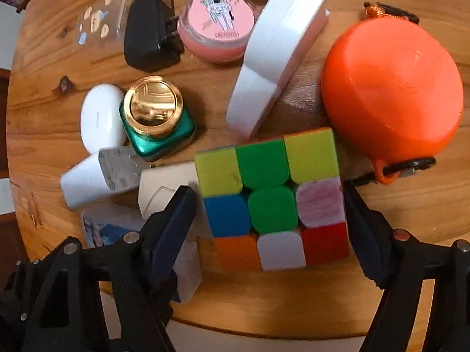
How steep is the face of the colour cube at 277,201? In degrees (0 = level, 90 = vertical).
1 degree

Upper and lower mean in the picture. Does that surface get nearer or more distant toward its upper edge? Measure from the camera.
nearer

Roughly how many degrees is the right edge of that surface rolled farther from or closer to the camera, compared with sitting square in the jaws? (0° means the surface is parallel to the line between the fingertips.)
8 degrees closer to the camera

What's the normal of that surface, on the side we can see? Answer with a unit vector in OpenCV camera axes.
(-0.26, 0.20, -0.94)

